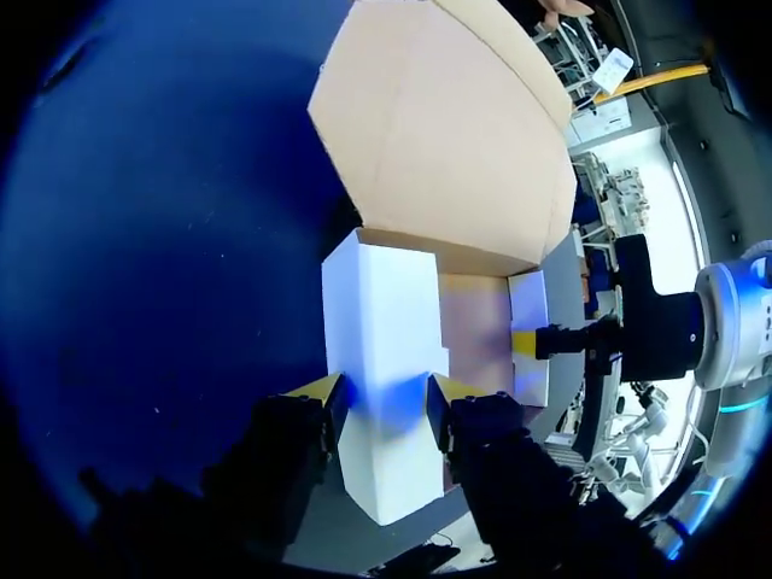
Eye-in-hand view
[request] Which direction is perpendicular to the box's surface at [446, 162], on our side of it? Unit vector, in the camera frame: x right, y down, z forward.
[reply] (0.52, 0.36, -0.78)
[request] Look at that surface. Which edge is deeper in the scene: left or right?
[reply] the right edge
